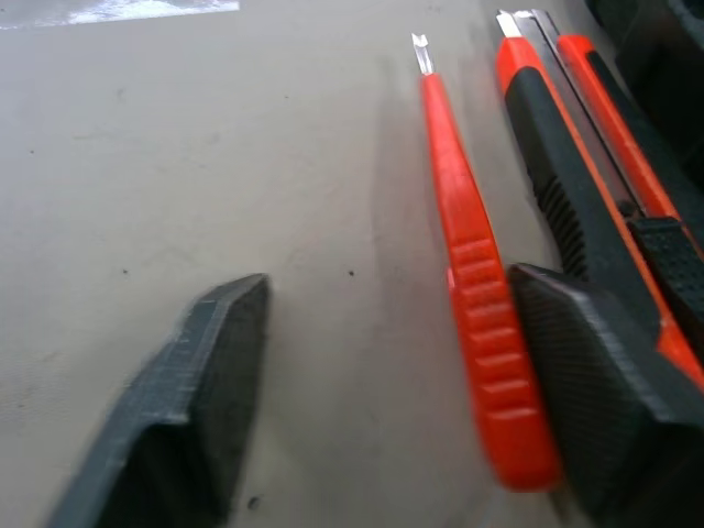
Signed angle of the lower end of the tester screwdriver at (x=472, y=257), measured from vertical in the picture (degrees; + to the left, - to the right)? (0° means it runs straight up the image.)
-13
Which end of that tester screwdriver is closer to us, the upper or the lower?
lower
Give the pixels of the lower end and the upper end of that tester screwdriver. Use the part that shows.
(x=525, y=491) and (x=419, y=33)
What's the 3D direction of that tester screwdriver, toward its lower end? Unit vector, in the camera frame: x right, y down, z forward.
[0.06, 0.87, -0.50]
